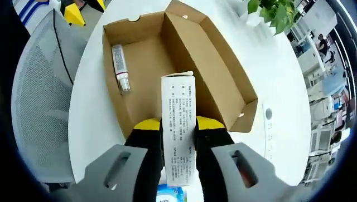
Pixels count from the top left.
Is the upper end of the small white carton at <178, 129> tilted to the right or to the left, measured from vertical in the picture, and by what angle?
1 degree to the left
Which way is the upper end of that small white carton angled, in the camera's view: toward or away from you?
toward me
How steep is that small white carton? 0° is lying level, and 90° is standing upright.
14 degrees
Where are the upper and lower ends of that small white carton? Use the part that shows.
<177, 71> and <180, 186>
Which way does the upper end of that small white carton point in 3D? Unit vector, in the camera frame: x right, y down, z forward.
(-0.02, -1.00, -0.08)
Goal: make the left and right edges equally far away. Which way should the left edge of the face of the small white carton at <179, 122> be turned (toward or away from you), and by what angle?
turn it 3 degrees away from me
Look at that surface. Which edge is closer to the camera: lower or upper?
the upper edge
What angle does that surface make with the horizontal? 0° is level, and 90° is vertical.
17 degrees
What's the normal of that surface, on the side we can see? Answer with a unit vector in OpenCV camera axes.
(0.04, 0.08, -1.00)
